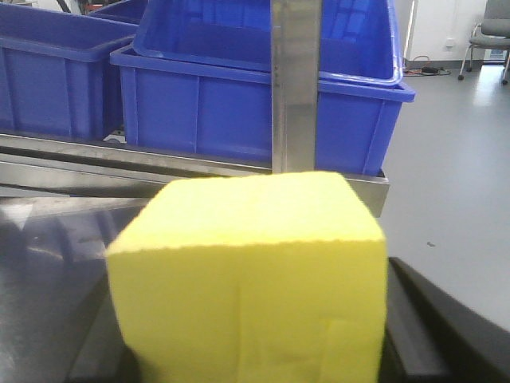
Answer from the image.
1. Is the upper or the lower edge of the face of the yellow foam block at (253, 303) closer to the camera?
upper
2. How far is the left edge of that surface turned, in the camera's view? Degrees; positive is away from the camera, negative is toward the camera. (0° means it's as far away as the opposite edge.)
1
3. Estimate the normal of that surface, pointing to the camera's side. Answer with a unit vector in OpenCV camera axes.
[-0.01, 0.40, -0.92]
